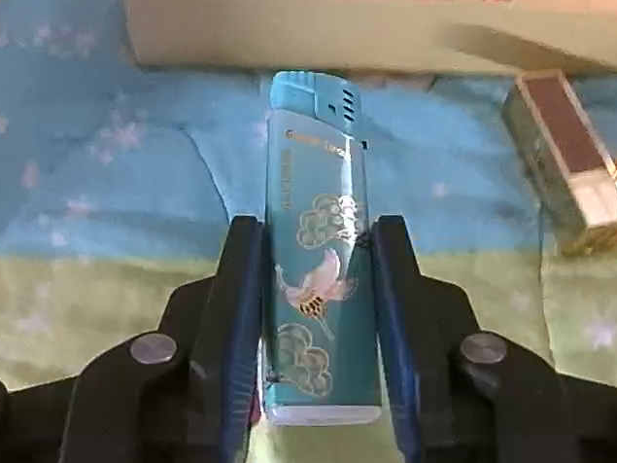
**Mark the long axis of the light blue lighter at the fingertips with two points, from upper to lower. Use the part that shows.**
(316, 71) and (322, 424)

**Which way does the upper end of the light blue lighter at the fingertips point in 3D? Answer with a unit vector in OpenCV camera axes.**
[-0.01, -0.92, 0.40]

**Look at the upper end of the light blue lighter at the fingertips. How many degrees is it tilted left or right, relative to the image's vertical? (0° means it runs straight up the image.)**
Left by 1°.

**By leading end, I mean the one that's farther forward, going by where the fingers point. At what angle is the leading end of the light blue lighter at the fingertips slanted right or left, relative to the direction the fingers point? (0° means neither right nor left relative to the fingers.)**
Left by 1°.

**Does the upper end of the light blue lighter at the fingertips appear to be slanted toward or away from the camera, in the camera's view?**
Away.

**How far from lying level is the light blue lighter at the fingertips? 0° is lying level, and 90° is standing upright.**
7°.

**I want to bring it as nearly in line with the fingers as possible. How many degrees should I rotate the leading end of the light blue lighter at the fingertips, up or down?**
Turn it down by 36°.

